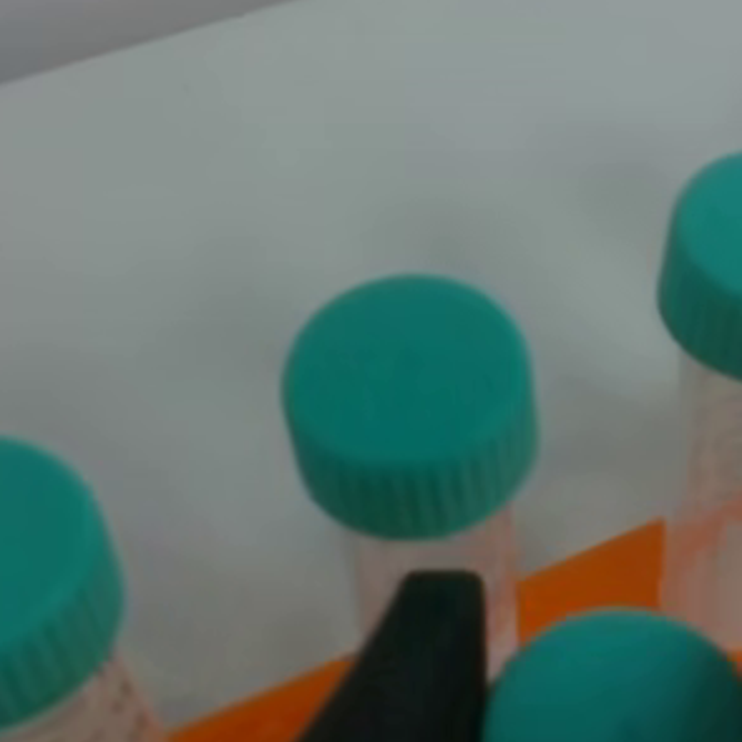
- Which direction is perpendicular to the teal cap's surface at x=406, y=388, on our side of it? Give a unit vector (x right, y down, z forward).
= [-0.08, -0.49, -0.87]
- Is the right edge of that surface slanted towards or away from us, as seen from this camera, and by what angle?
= towards by 4°
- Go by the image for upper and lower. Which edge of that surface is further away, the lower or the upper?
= upper
